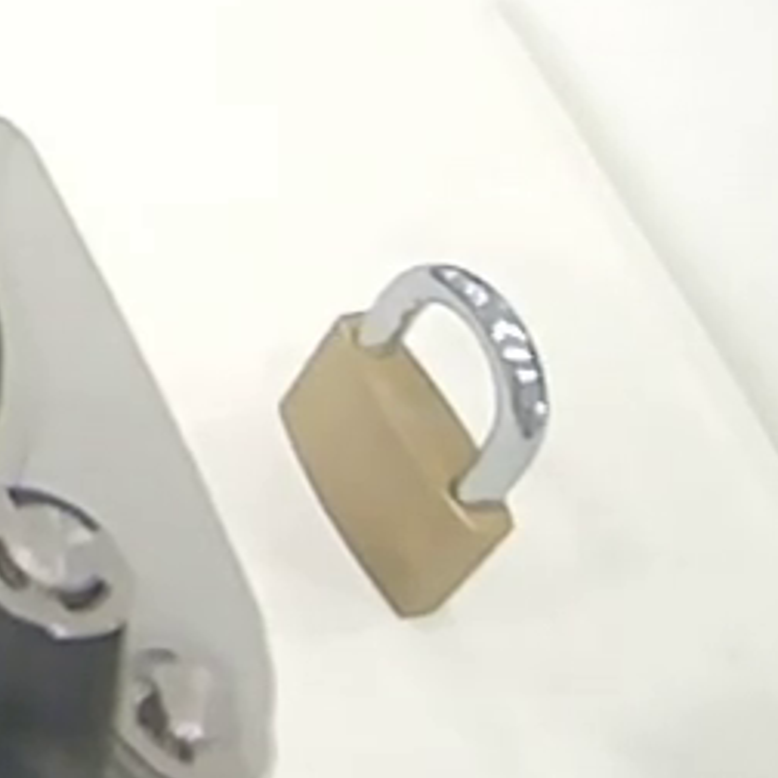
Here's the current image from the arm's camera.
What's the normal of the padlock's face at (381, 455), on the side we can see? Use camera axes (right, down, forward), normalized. [-0.79, 0.17, -0.58]
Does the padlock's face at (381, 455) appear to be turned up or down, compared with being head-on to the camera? down
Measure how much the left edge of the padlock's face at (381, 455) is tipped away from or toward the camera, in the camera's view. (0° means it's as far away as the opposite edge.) 54° away
